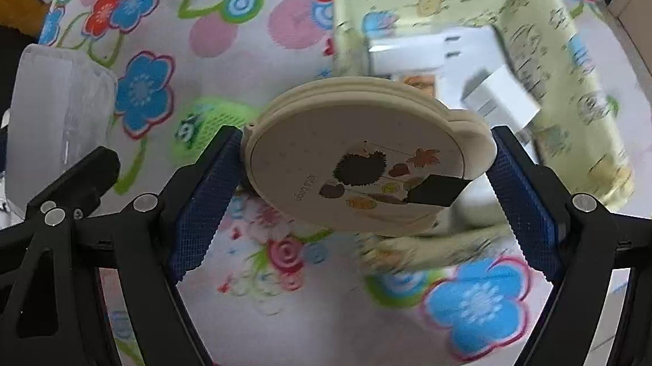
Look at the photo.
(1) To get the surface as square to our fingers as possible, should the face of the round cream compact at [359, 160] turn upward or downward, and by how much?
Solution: turn it 13 deg up
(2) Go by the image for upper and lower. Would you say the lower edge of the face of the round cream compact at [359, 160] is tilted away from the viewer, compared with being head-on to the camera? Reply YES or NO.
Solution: YES
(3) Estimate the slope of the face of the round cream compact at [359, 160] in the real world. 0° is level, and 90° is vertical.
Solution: 61 deg
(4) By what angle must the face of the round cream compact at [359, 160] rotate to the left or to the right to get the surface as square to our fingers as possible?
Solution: turn it 1 deg right
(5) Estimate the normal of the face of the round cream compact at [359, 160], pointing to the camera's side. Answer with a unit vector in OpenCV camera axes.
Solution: [-0.10, 0.78, -0.62]
